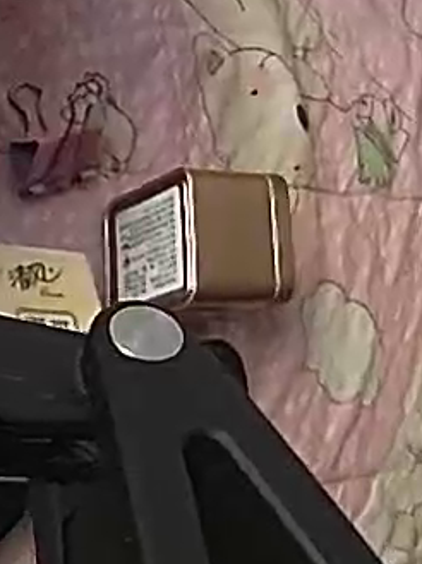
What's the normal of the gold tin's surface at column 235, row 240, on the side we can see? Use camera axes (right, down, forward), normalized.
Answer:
x=0.68, y=-0.19, z=-0.70
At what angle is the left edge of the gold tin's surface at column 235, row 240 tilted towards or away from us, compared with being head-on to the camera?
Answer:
towards by 46 degrees
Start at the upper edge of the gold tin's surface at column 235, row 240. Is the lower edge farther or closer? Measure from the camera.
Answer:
closer
